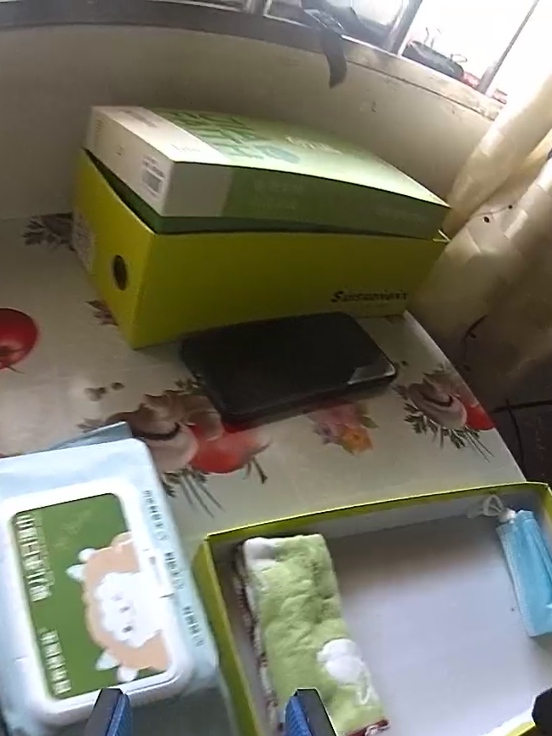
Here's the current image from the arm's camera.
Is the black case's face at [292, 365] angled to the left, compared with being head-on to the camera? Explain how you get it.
Normal (right, down, forward): (0.32, -0.67, -0.67)
Result: nope
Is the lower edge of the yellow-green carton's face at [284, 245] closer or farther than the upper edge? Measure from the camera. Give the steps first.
Normal (right, down, forward): (0.48, 0.71, -0.51)
Result: farther
